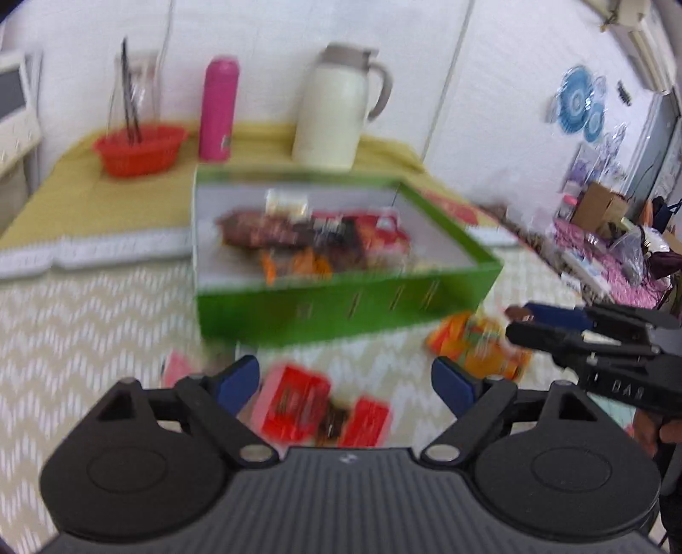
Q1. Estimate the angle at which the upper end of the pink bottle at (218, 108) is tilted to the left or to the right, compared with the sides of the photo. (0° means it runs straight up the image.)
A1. To the right by 8 deg

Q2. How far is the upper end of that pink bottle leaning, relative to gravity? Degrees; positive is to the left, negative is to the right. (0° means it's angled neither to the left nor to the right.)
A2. 0

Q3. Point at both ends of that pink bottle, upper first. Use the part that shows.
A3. (226, 56) and (213, 161)

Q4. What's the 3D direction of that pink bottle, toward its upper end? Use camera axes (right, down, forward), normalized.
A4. (0.20, -0.81, -0.54)

